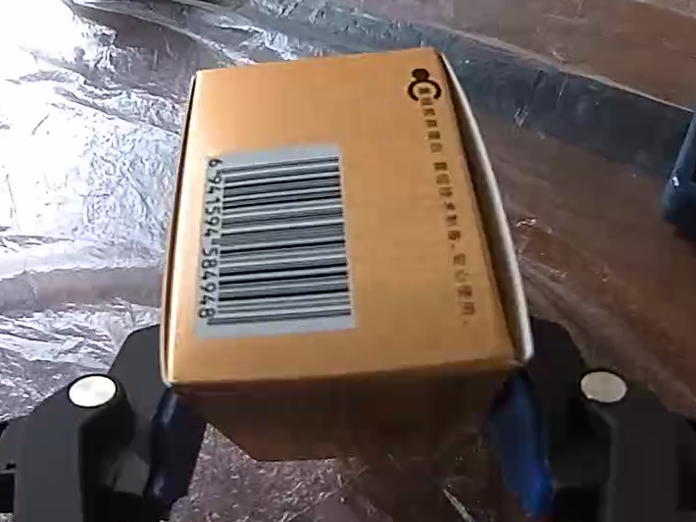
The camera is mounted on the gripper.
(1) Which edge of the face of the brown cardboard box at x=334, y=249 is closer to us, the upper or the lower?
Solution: the lower edge
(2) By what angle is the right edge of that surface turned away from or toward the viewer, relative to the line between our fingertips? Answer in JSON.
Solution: {"direction": "toward", "degrees": 4}
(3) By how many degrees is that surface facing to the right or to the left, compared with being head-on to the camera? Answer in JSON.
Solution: {"direction": "left", "degrees": 6}
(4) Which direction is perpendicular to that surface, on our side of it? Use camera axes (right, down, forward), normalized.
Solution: x=-0.07, y=-0.45, z=-0.89
